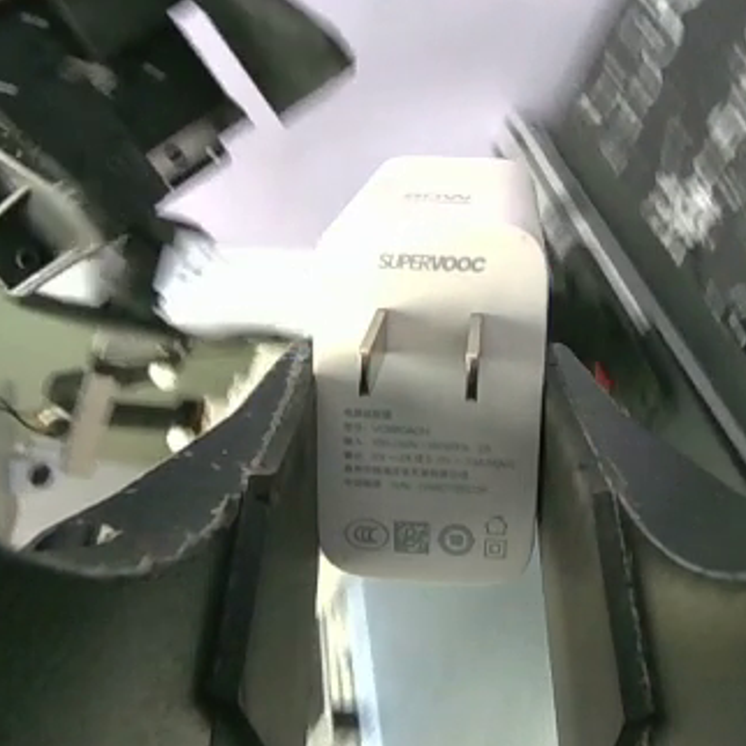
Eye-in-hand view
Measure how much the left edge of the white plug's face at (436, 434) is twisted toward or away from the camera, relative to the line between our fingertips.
away by 2 degrees
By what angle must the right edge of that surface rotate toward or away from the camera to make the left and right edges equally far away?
turn it away from the camera by 3 degrees
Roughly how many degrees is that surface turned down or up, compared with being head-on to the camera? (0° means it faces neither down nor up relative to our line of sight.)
down by 25 degrees
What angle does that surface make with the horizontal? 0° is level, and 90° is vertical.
72 degrees
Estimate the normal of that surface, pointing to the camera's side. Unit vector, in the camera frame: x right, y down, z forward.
(-0.11, 0.36, -0.93)
